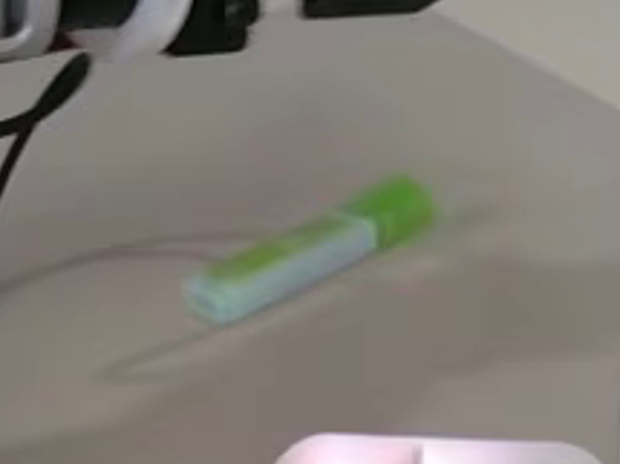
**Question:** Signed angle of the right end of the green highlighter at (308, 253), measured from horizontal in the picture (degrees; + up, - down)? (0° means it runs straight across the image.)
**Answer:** 26

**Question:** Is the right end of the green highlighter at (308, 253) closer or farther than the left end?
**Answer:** farther

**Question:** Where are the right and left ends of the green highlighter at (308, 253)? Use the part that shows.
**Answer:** (428, 194) and (191, 310)

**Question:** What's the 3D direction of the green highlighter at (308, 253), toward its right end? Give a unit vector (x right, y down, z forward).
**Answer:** [0.75, -0.35, 0.56]

